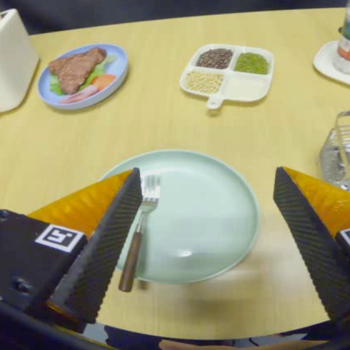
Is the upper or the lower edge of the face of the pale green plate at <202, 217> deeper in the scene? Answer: the upper edge
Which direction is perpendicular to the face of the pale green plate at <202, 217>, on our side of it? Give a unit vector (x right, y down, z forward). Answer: (-0.21, -0.43, -0.88)
